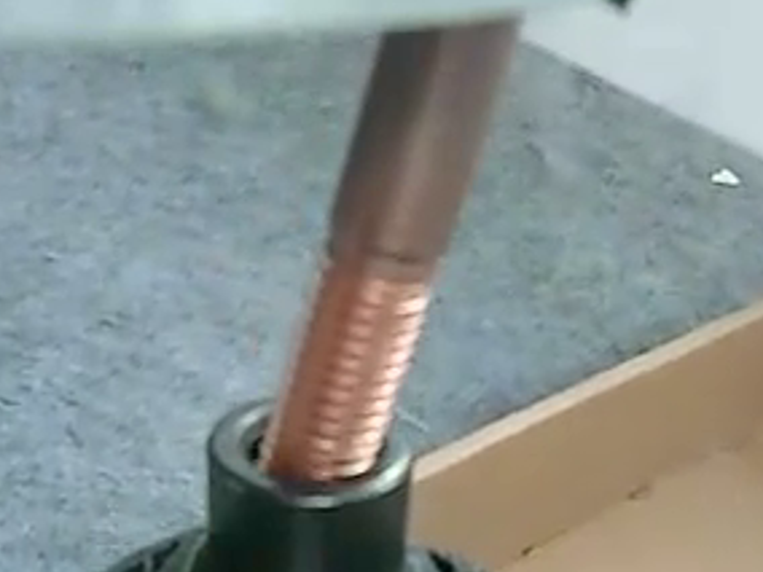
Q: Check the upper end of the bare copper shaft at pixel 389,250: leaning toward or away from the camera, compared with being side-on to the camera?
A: toward the camera
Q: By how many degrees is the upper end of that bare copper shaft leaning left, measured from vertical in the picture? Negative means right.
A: -16
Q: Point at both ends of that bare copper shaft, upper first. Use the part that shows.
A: 460,5 and 319,487
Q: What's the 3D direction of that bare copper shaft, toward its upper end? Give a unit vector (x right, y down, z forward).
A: x=0.27, y=-0.91, z=-0.31
